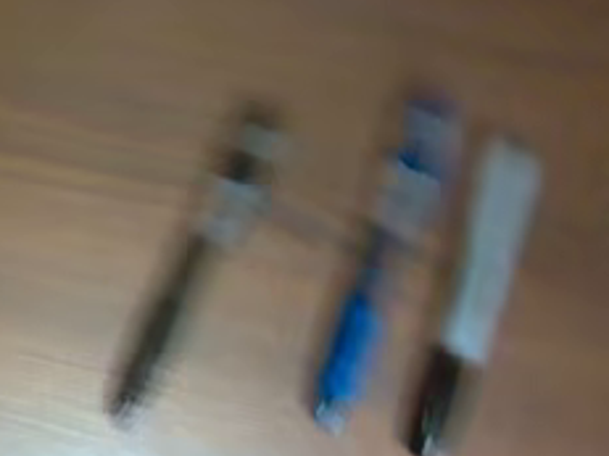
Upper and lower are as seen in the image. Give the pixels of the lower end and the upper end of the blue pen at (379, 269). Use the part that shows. (319, 427) and (442, 101)
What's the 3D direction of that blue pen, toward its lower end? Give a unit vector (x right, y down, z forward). x=-0.29, y=0.95, z=-0.07
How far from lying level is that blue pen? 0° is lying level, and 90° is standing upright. 3 degrees
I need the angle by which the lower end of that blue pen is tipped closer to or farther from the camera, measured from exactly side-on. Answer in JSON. {"direction": "closer", "degrees": 3}
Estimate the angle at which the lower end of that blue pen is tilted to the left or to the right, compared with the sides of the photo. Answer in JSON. {"direction": "left", "degrees": 21}
